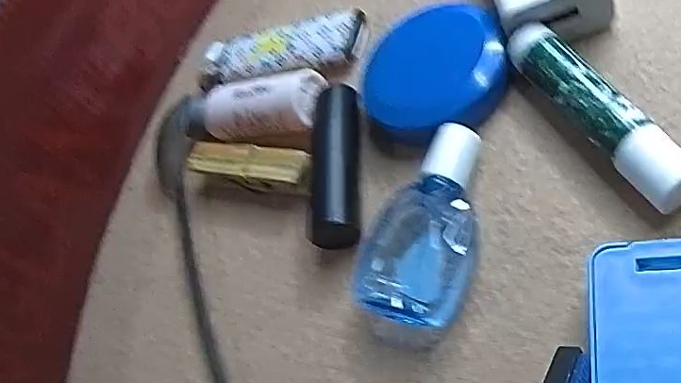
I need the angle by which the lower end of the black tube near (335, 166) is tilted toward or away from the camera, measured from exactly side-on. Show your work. Ends: lower (334, 250); upper (340, 83)
Axis, upper to lower (right, down, forward): [-0.01, 0.87, -0.49]
Result: Toward by 32 degrees
